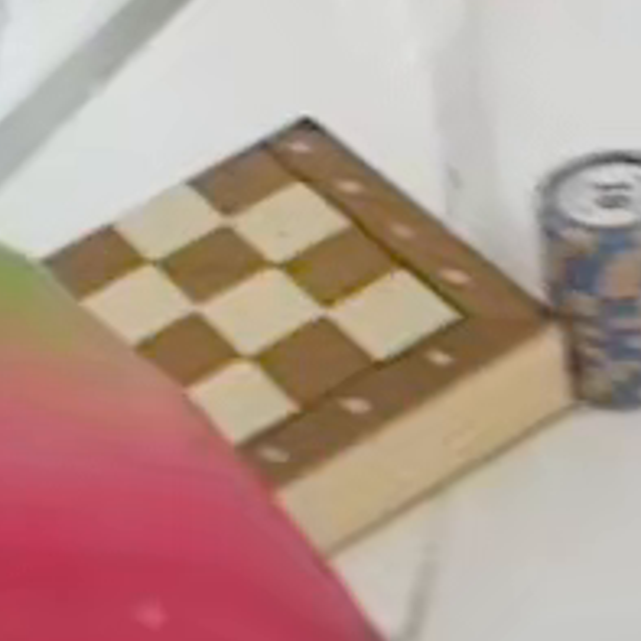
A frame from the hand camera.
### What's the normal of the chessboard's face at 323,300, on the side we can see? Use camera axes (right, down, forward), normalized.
(-0.14, -0.75, -0.64)

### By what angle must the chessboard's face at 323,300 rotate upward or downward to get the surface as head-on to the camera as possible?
Turn it 50 deg down

